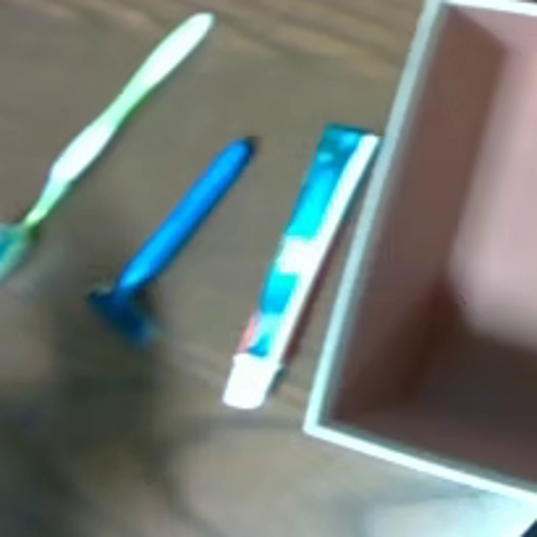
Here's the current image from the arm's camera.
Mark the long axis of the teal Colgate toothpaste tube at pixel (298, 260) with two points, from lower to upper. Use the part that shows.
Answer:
(238, 407) and (353, 126)
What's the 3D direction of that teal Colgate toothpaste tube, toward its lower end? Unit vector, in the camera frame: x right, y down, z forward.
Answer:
[-0.33, 0.94, 0.06]
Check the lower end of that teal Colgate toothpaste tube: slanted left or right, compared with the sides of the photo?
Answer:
Left.
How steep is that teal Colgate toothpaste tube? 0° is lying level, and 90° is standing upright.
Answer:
5°.
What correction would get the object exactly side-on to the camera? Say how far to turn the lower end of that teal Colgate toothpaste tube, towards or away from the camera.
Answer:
Turn it 2° towards the camera.
